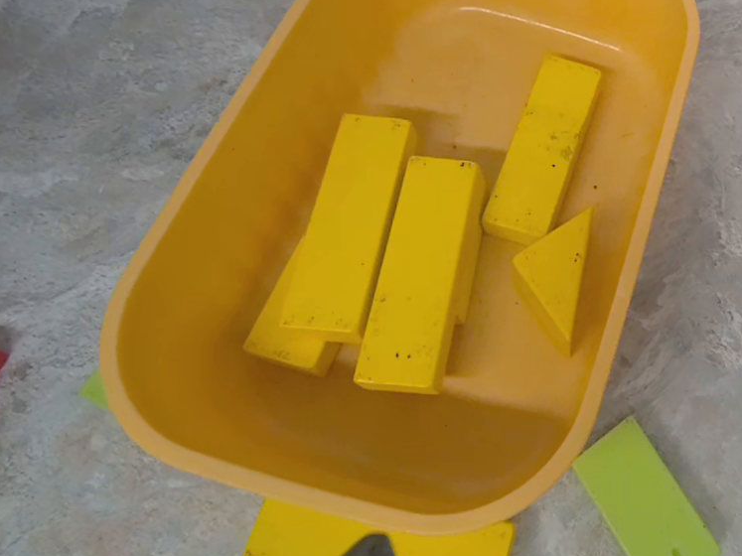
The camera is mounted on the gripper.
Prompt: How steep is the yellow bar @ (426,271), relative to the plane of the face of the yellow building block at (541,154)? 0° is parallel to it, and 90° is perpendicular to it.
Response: 0°

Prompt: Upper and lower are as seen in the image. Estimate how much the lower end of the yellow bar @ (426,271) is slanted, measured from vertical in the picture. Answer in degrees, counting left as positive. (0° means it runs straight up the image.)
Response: 14

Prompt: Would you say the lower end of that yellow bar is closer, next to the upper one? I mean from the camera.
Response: yes

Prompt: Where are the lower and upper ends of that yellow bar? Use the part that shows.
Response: (396,392) and (453,157)

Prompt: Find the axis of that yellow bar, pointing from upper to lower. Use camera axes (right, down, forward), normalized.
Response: [-0.23, 0.94, -0.26]

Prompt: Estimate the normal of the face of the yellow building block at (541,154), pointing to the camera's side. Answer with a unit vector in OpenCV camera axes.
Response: [-0.30, -0.33, -0.90]

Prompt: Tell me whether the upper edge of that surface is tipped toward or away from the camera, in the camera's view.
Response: away from the camera

